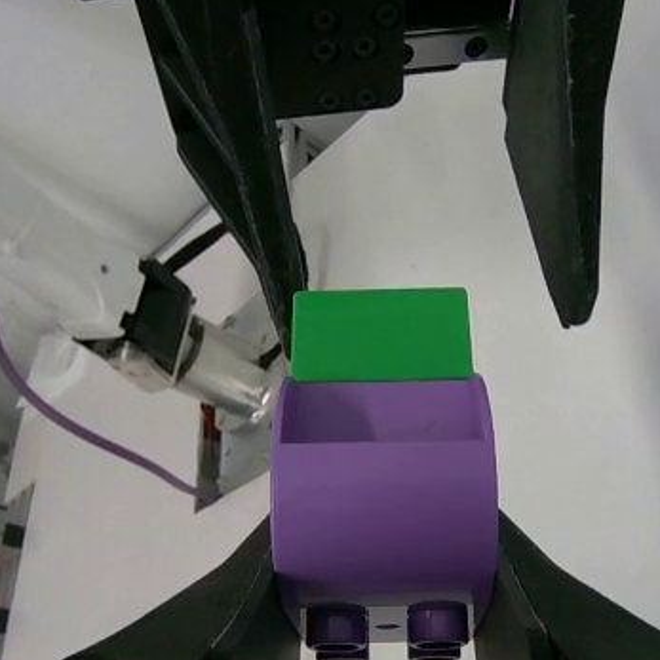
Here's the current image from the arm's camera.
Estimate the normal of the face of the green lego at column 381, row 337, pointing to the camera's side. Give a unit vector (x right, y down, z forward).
(-0.06, -0.49, -0.87)
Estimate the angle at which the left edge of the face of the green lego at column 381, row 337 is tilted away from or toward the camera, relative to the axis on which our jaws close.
1° toward
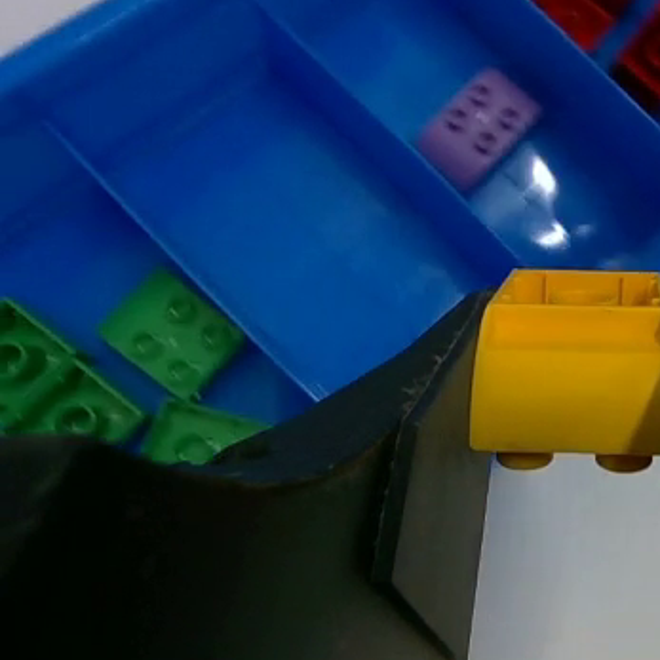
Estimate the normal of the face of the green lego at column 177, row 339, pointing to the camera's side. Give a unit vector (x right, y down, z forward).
(-0.13, -0.16, -0.98)
